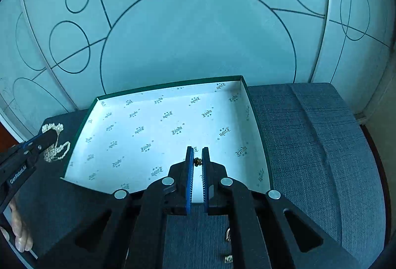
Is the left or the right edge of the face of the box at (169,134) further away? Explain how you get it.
Normal (right, down, forward): [-0.14, -0.54, -0.83]
Result: the left edge
